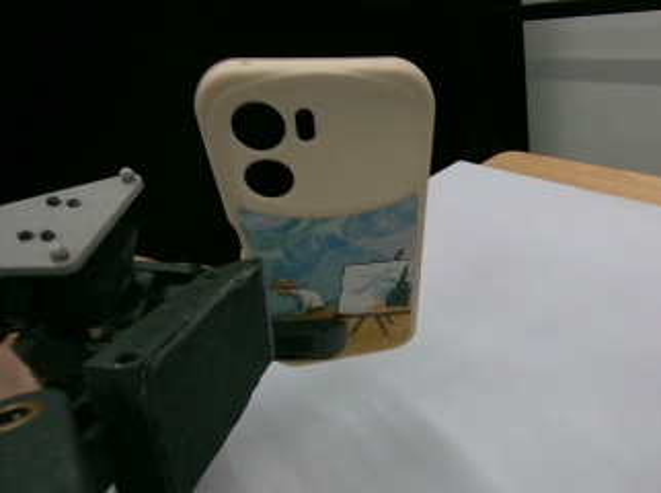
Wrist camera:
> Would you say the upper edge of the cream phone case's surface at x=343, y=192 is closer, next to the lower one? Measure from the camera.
Yes.
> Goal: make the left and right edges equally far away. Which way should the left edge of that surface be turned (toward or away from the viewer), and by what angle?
Turn it 3° away from the viewer.
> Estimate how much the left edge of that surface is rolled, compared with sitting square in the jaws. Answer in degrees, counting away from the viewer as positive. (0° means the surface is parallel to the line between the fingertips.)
-11
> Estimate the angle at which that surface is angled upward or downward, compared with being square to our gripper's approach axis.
24° downward.
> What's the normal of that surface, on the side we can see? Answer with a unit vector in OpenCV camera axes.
(0.03, 0.65, -0.76)
